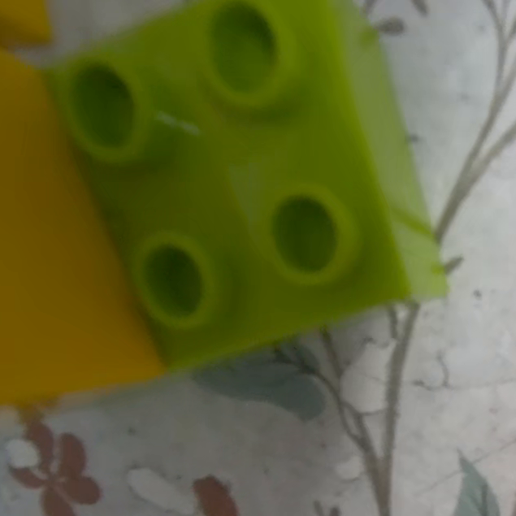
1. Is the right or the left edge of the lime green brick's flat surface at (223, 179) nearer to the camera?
right
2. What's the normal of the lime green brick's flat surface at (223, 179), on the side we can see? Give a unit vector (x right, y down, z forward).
(-0.51, 0.03, -0.86)
